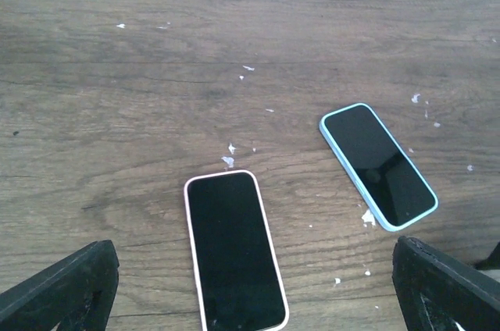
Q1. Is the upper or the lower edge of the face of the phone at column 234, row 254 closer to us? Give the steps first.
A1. Normal (right, down, forward): x=0.13, y=-0.42, z=-0.90
Result: lower

